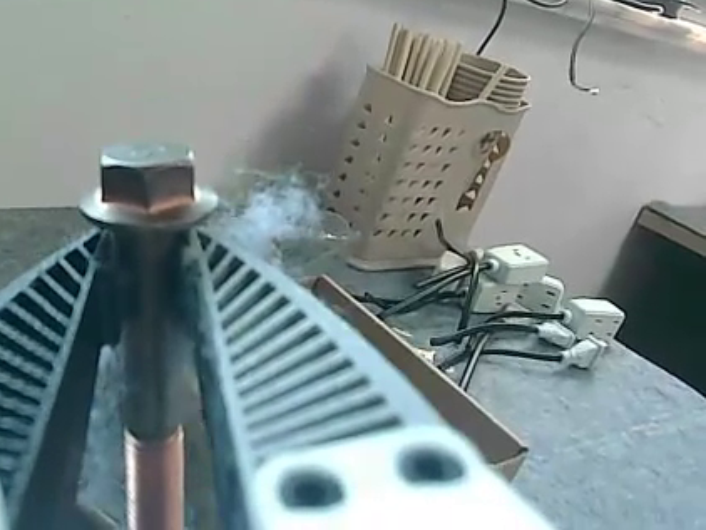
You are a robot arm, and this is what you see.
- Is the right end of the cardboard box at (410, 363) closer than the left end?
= Yes.
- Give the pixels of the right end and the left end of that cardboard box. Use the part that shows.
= (523, 465) and (311, 274)
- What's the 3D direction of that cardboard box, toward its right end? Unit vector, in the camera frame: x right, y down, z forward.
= x=0.65, y=0.54, z=-0.54
